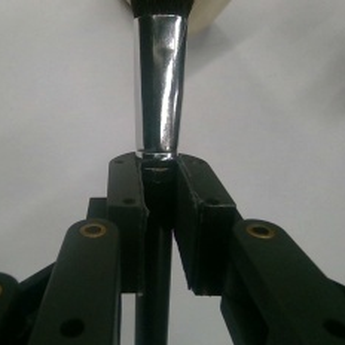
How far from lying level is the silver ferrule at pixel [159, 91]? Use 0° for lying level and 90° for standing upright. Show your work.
Ends: lower [157, 159]; upper [161, 15]
Axis, upper to lower (right, down, forward): [-0.04, 0.96, 0.27]
Up: [0.46, -0.36, -0.81]
Result: 36 degrees

